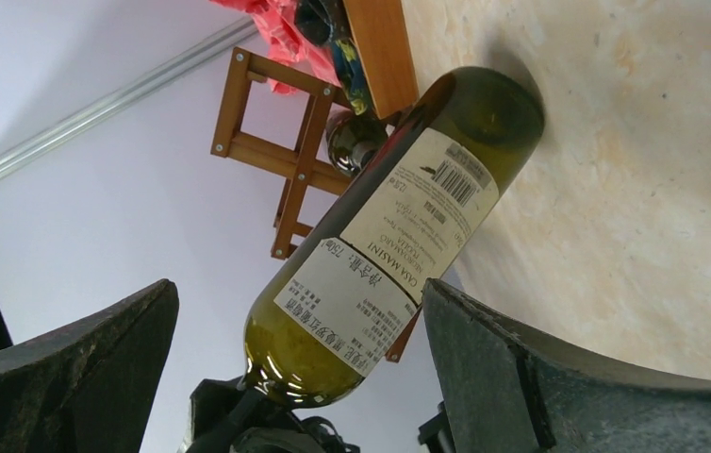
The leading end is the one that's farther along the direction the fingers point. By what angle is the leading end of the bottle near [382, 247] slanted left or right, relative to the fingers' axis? Right by 41°
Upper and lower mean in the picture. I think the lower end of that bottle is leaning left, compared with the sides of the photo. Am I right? Yep
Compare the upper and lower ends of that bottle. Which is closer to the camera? Lower
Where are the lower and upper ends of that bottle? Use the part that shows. [262, 406] and [508, 77]
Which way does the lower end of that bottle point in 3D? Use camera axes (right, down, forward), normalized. (-0.59, 0.77, -0.23)
